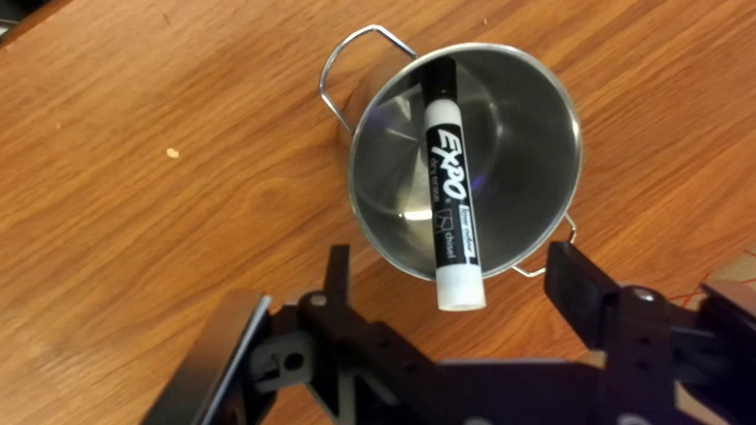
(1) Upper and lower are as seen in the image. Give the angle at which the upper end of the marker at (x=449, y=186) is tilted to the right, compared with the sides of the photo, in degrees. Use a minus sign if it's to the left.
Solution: -5
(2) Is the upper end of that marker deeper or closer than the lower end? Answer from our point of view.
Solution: deeper
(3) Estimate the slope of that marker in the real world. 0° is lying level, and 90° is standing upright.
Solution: 38 deg
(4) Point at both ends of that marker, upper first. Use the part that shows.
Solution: (x=437, y=57) and (x=460, y=310)
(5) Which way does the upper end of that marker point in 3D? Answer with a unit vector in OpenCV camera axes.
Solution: x=-0.04, y=-0.95, z=0.30
